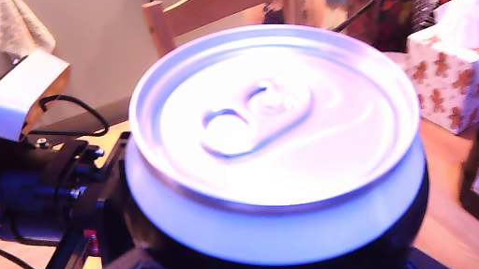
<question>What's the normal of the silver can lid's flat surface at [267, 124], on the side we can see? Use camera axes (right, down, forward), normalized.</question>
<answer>x=-0.07, y=-0.70, z=-0.71</answer>
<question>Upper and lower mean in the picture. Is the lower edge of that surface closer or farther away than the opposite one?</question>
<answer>Closer.</answer>
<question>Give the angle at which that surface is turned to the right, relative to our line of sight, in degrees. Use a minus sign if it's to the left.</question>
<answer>-2</answer>
